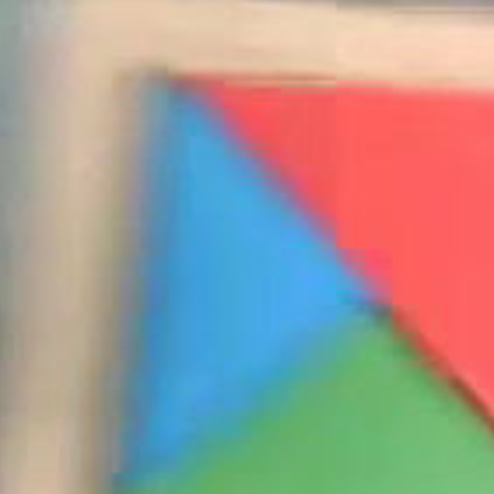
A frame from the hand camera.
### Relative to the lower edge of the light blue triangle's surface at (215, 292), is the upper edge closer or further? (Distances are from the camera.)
further

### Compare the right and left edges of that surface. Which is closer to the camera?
the right edge

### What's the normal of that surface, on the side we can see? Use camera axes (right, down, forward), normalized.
[-0.29, -0.41, -0.87]

